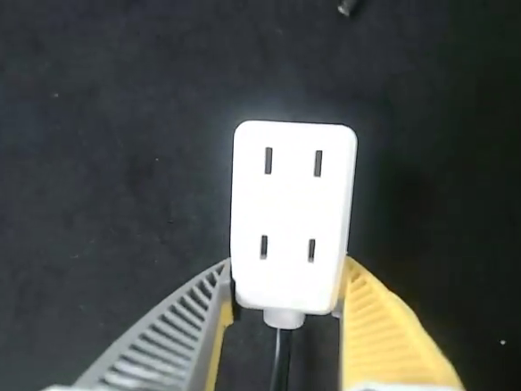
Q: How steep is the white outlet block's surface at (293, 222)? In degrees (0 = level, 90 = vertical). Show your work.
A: Normal (right, down, forward): (-0.15, 0.13, -0.98)
Up: (-0.24, 0.01, -0.97)
Result: 9°
